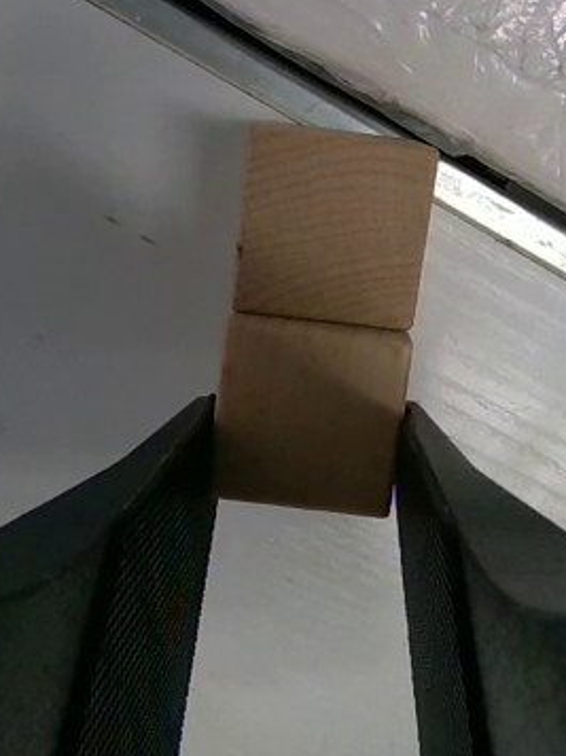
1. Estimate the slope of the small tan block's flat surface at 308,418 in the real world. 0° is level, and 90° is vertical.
8 deg
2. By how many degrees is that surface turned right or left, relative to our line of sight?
left by 3 deg
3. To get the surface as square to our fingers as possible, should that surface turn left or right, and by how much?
0 deg
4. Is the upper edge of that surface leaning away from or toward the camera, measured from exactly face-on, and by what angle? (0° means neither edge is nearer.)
toward by 17 deg
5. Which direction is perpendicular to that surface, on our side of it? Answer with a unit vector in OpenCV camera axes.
(-0.08, 0.25, -0.96)
